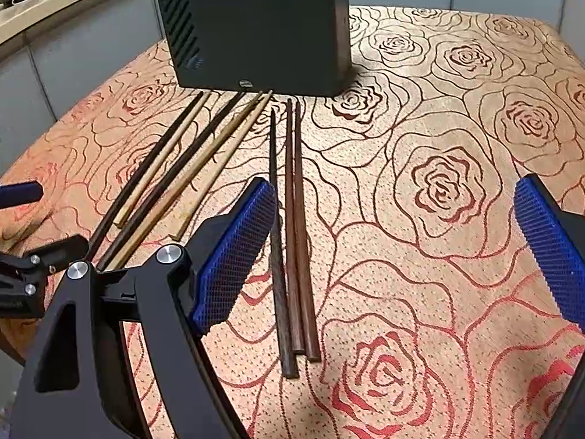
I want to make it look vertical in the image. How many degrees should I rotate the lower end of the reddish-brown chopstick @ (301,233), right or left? Turn it left by 4°
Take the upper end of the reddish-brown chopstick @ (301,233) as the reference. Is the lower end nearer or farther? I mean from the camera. Nearer
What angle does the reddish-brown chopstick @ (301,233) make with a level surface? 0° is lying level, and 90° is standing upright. 0°
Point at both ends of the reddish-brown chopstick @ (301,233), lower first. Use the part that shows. (314,362) and (297,102)
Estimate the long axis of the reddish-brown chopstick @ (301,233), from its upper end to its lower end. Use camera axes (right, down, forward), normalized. [0.01, 0.76, -0.65]
